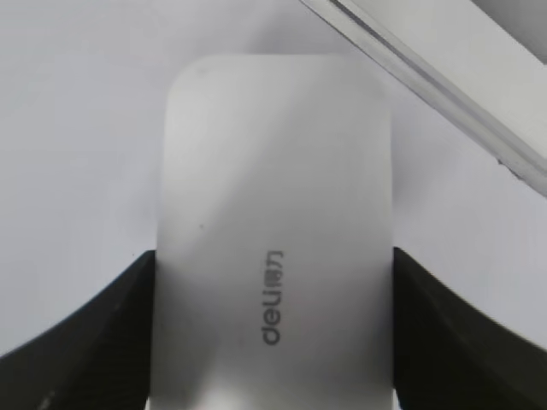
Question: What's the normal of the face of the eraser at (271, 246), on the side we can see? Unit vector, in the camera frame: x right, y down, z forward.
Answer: x=-0.01, y=-0.09, z=-1.00

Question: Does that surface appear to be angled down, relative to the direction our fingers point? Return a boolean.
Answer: false

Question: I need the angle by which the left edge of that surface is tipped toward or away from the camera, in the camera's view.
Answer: 1 degree away

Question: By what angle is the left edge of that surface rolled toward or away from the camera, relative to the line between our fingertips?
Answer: 2 degrees away

